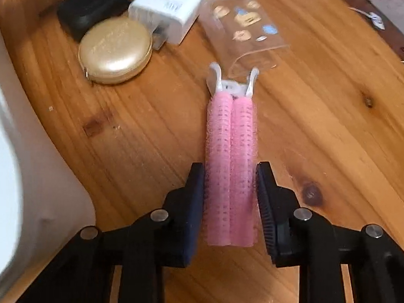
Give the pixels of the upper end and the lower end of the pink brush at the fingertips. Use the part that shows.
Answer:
(233, 63) and (228, 246)
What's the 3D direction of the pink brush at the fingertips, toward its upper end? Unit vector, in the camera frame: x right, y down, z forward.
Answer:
[0.07, -0.95, 0.30]
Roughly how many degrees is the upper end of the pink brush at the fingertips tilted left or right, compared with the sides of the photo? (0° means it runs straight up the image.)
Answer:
2 degrees right
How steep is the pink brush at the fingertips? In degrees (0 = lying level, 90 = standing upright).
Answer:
1 degree
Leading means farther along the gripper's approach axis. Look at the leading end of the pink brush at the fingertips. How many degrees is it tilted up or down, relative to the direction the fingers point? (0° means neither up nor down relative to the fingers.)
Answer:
47 degrees up
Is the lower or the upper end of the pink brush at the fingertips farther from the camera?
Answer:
the upper end
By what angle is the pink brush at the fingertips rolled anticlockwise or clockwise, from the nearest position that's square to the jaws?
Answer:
2 degrees clockwise
